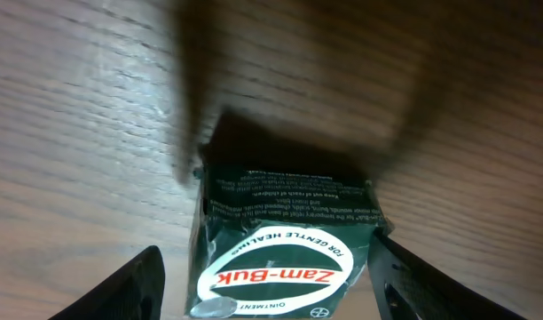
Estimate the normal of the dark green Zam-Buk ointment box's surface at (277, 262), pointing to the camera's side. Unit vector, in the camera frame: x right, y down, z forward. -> x=0.18, y=0.51, z=-0.84
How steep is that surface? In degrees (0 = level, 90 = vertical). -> 10°
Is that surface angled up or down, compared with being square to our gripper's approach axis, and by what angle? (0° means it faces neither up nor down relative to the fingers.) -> Down by 7°
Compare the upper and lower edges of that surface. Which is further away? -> Lower
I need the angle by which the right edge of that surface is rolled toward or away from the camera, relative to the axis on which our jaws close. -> Away by 8°
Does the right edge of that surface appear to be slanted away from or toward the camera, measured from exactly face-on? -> Away
